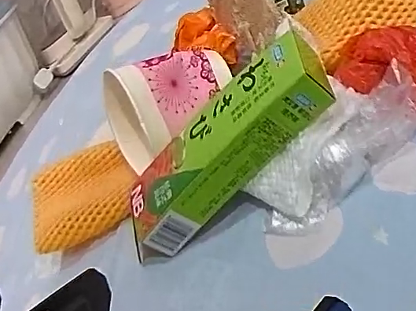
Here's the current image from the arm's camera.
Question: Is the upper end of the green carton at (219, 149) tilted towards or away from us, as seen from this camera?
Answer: towards

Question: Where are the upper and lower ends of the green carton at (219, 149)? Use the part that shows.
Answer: (318, 57) and (132, 250)

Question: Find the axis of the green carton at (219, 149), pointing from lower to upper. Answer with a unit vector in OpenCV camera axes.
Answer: x=0.64, y=-0.61, z=-0.46

